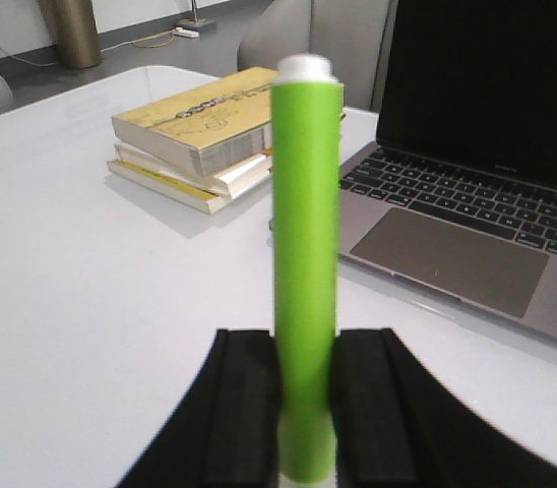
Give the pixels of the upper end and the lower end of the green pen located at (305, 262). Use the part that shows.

(304, 54) and (307, 482)

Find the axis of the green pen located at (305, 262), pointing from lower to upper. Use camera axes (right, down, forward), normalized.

(-0.02, -0.96, -0.29)

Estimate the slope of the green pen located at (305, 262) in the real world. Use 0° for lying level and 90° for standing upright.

70 degrees

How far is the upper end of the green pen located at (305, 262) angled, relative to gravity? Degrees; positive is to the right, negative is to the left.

2

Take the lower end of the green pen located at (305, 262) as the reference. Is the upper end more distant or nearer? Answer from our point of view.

nearer

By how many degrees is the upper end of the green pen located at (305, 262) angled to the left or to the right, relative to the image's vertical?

0 degrees

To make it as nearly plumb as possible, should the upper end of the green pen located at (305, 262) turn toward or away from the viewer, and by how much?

turn it toward the viewer by 20 degrees

